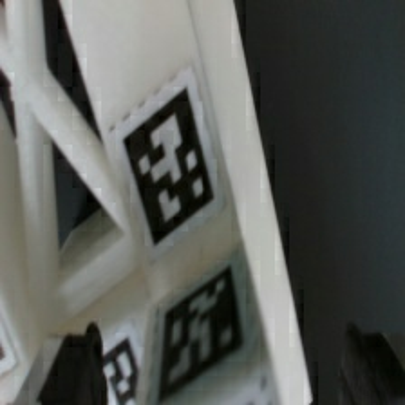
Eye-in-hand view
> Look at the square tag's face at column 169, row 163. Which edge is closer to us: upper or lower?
the upper edge
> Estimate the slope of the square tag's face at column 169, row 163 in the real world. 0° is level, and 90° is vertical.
1 degree
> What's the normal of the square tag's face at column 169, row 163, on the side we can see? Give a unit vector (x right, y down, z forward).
[0.06, 0.31, -0.95]
